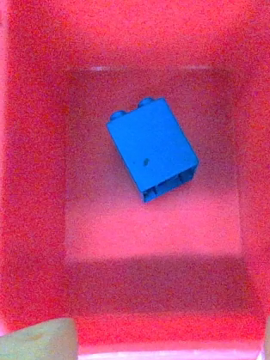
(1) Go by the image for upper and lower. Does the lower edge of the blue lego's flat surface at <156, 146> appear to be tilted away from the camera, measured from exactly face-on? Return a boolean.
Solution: false
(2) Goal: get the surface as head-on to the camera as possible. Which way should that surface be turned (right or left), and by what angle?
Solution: turn it right by 2°
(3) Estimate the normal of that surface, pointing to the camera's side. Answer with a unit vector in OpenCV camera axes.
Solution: (-0.09, -0.23, -0.97)
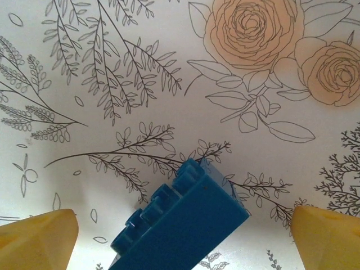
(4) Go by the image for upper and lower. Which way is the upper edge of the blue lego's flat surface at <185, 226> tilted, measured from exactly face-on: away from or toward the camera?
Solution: toward the camera
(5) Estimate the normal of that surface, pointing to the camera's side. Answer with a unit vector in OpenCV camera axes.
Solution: (-0.08, 0.07, -0.99)
